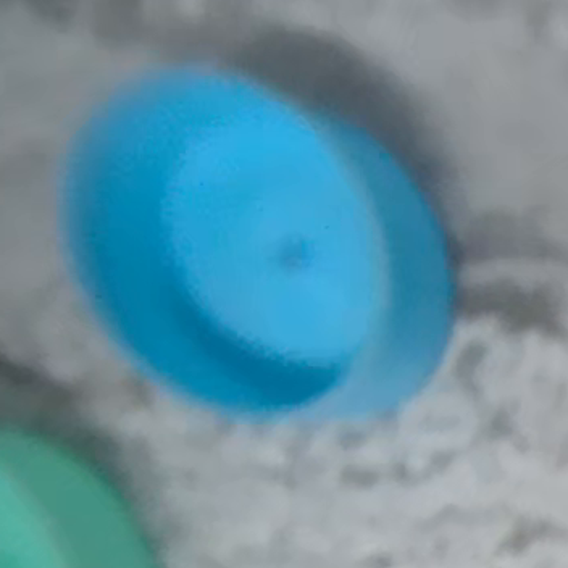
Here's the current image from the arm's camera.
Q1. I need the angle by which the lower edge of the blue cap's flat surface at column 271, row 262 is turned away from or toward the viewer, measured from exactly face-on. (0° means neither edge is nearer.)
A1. 0 deg.

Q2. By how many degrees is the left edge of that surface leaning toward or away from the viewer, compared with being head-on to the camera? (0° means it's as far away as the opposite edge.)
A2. 42 deg away from the viewer.

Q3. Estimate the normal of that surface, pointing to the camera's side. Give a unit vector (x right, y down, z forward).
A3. (-0.67, 0.01, -0.74)

